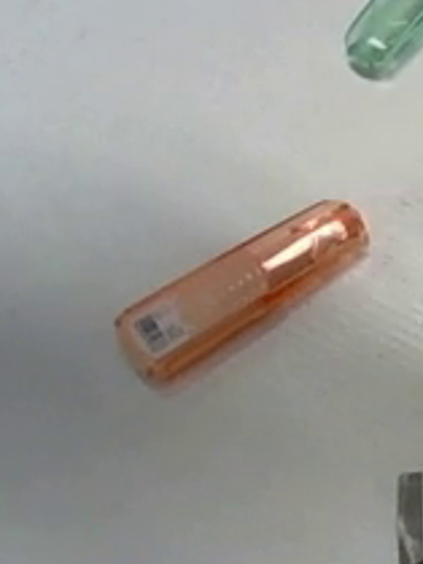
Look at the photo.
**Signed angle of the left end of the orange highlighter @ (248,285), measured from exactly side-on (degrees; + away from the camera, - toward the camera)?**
-3

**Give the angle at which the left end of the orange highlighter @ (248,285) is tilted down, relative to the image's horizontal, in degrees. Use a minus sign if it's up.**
30

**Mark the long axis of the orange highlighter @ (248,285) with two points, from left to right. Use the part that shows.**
(125,355) and (363,219)

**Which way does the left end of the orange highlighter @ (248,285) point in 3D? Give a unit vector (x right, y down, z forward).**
[-0.85, 0.52, -0.04]

